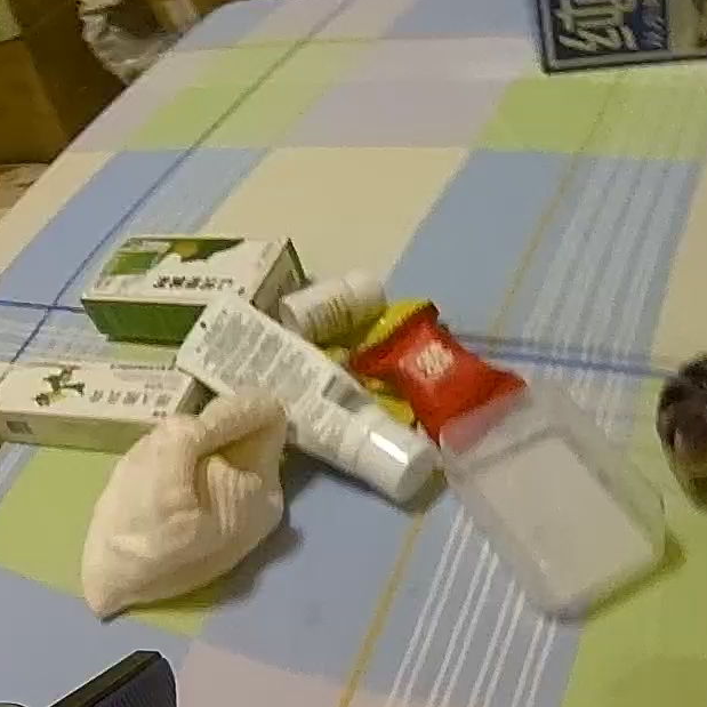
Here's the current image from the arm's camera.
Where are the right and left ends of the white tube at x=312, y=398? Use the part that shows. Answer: x=423, y=485 and x=203, y=311
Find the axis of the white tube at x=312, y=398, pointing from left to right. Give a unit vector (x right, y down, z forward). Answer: [0.66, 0.47, -0.59]
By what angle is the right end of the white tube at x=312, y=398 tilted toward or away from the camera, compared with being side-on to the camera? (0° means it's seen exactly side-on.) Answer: 38° toward
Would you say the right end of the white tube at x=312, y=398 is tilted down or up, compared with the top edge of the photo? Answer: down
